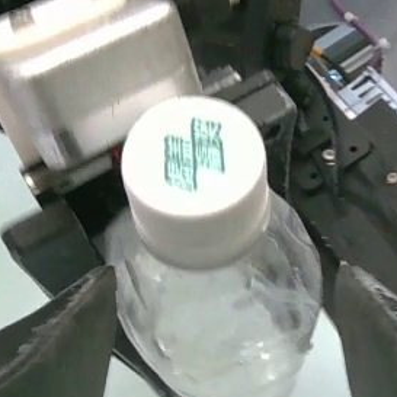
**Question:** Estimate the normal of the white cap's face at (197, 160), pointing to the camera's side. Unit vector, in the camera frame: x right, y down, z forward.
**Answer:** (-0.05, -0.42, -0.91)

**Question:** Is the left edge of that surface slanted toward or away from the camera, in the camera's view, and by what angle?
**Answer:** away by 4°

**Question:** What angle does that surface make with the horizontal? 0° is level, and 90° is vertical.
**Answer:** 16°

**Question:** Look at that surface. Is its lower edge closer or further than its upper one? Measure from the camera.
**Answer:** closer

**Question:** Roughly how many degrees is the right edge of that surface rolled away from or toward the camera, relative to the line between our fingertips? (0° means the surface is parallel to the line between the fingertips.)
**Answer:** 0°

